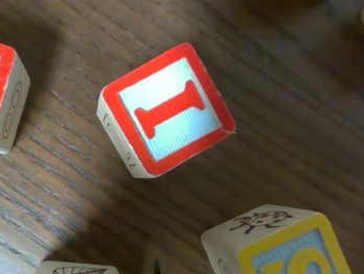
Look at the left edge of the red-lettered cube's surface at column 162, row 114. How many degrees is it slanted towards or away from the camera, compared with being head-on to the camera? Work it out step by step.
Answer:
Normal (right, down, forward): x=0.27, y=-0.11, z=-0.96
Result: 13 deg towards
